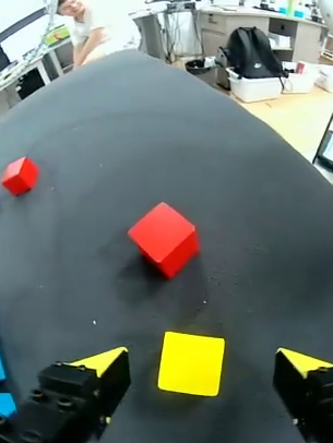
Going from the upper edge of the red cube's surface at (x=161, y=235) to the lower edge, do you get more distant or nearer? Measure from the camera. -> nearer
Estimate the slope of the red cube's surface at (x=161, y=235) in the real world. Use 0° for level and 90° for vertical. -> 1°
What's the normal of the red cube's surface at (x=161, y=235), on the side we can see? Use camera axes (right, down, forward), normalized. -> [-0.19, -0.50, -0.84]
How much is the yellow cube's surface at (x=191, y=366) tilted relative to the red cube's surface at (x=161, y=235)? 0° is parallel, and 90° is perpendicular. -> 1°
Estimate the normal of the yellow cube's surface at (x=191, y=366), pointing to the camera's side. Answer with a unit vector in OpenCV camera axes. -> [-0.18, -0.52, -0.84]
